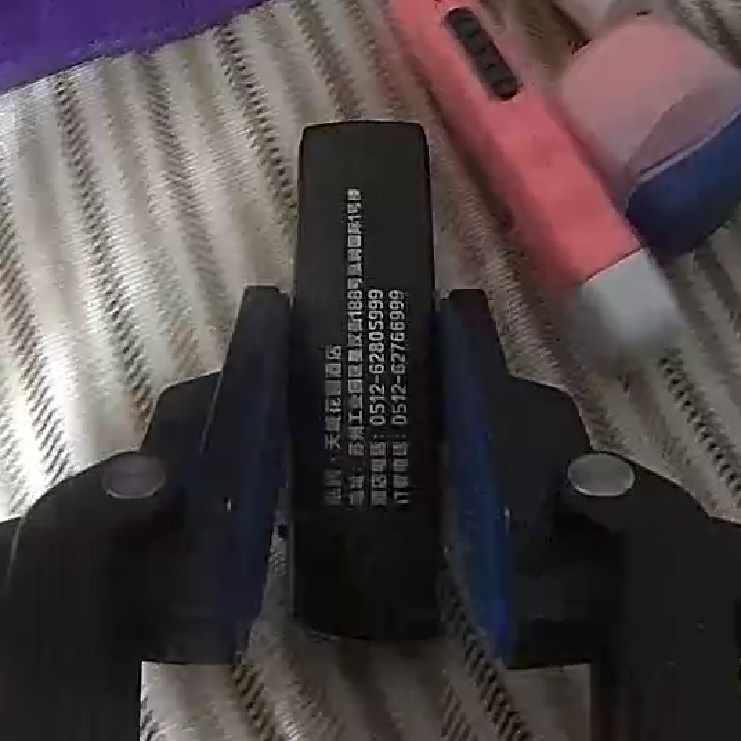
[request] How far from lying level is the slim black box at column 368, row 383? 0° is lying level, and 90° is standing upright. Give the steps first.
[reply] Ends: upper column 363, row 120; lower column 373, row 643
Axis, lower to upper (right, down, forward): (-0.02, -0.98, 0.21)
Up: (0.05, -0.25, -0.97)
Result: 2 degrees
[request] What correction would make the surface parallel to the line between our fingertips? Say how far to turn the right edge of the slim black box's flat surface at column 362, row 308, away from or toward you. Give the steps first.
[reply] Normal (right, down, forward): (0.02, -0.23, -0.97)
Line between the fingertips: (1.00, 0.00, 0.02)
Result: 0 degrees
